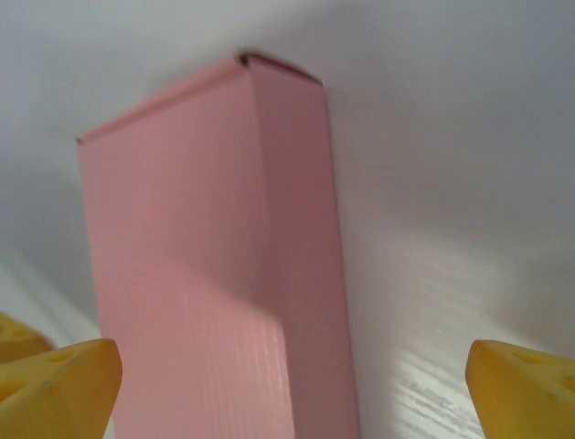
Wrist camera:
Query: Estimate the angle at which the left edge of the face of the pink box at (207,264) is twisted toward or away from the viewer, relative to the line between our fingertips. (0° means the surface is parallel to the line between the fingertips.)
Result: away from the viewer by 34°
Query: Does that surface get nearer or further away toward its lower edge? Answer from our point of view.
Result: further away
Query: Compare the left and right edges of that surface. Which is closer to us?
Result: the right edge
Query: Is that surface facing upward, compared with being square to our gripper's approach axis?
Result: yes
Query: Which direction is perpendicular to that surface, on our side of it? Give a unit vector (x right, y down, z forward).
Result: [-0.58, 0.11, -0.81]
